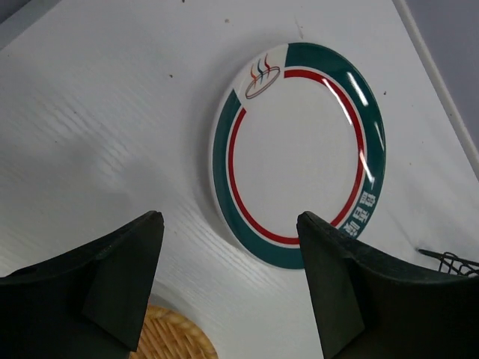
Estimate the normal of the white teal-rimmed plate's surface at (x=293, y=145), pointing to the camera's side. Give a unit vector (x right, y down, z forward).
[0.48, 0.04, -0.88]
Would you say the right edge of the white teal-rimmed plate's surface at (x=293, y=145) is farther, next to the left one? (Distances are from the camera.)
yes
